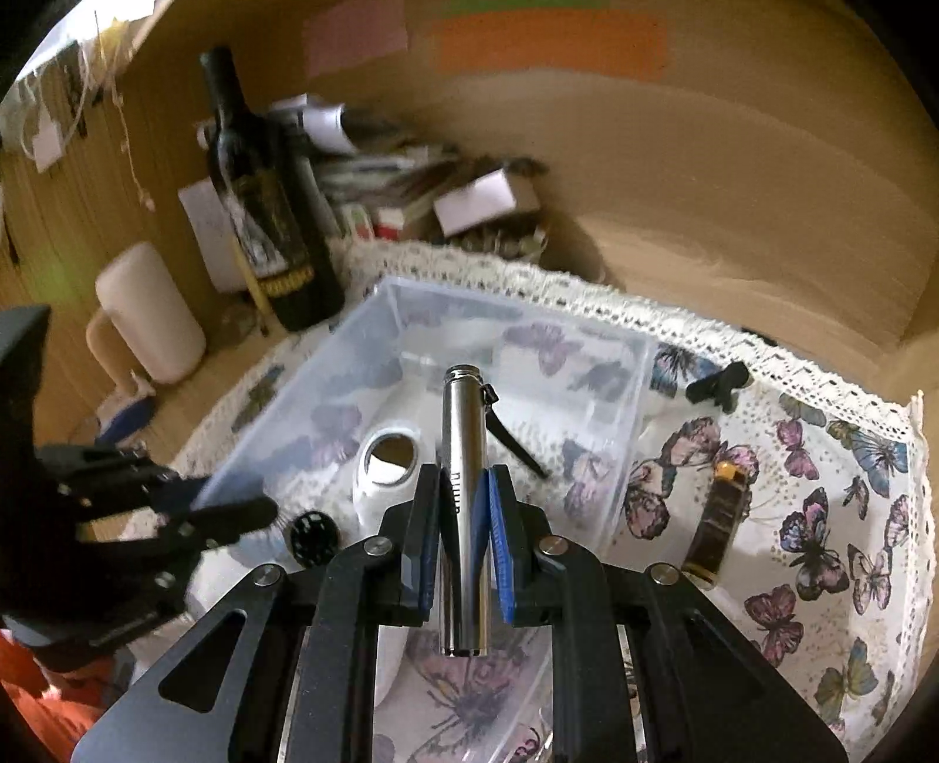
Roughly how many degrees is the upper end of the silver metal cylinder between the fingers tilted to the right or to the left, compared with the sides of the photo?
to the left by 1 degree
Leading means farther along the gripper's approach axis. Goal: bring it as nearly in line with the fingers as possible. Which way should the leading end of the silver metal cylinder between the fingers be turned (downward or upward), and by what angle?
turn it downward by 44 degrees
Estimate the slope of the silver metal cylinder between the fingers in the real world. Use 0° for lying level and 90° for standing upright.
9 degrees
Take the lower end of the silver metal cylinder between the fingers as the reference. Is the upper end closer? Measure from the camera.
no
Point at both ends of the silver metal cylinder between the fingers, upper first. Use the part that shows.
[462, 365] and [465, 655]
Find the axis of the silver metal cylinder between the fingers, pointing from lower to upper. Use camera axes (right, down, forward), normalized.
[-0.02, -0.84, 0.54]
